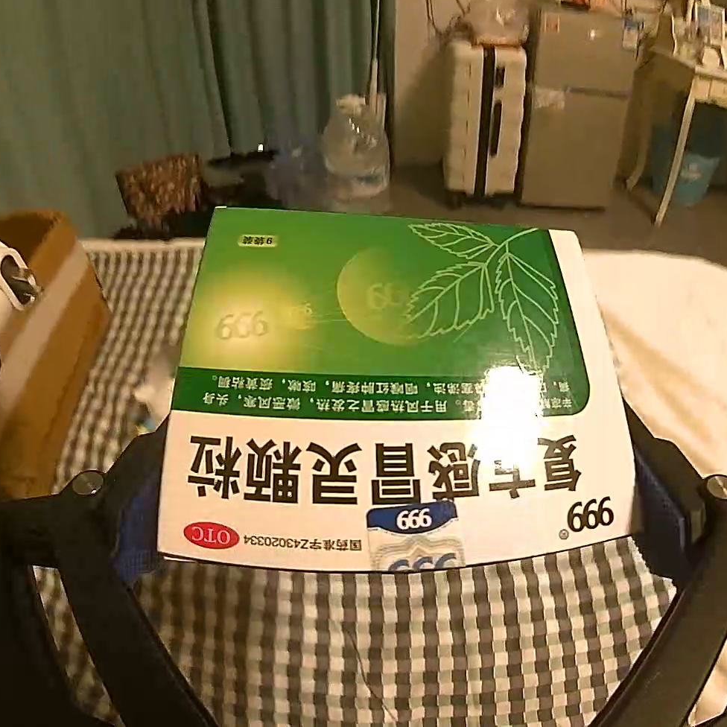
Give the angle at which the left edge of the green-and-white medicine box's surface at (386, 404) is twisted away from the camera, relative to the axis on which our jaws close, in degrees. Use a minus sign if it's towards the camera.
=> -7
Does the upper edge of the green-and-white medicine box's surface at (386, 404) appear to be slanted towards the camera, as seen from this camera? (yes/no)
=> no
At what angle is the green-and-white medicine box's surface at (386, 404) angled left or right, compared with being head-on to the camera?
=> right by 5 degrees
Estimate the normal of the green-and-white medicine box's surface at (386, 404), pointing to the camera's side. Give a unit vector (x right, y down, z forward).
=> x=0.04, y=-0.38, z=-0.92
